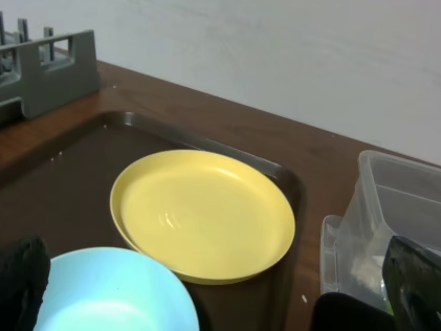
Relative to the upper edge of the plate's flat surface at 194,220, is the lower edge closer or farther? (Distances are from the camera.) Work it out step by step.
Normal (right, down, forward): (0.18, -0.80, -0.57)
Result: Closer
